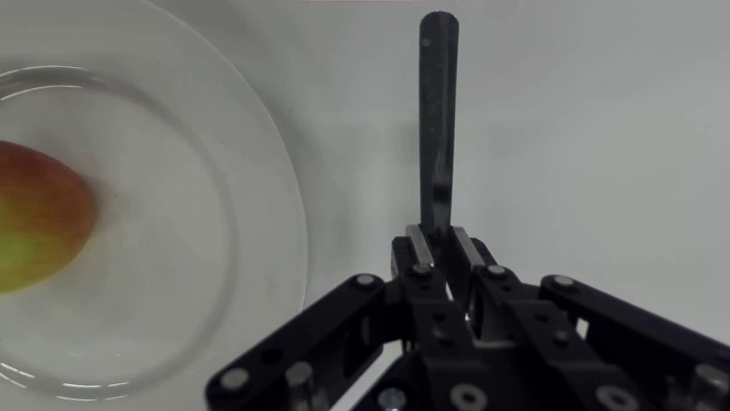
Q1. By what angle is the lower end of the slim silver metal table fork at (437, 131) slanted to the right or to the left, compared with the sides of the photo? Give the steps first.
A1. Ends: lower (435, 238); upper (439, 11)
Result: 1° to the left

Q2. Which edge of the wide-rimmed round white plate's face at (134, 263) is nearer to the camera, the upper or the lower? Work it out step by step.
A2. Normal (right, down, forward): [-0.02, 0.13, -0.99]
Result: the upper edge

